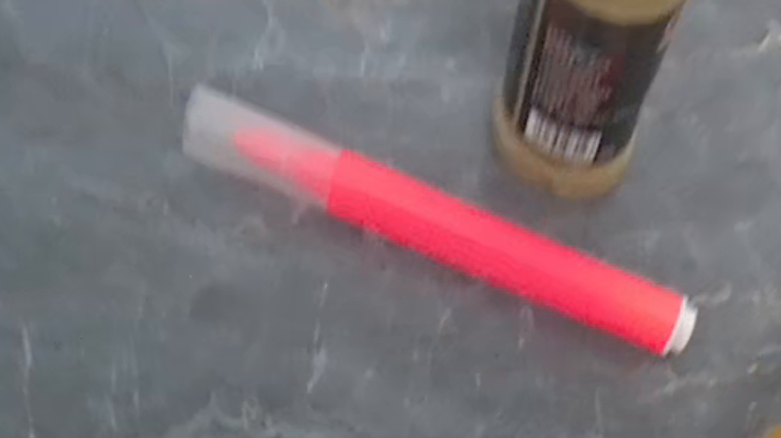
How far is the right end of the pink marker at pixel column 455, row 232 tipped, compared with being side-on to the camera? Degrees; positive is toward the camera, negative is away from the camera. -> 4
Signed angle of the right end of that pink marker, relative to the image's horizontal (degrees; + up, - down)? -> -24
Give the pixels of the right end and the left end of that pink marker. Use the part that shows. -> column 689, row 335 and column 186, row 114
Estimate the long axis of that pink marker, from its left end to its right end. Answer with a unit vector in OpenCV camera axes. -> [0.93, 0.34, -0.13]
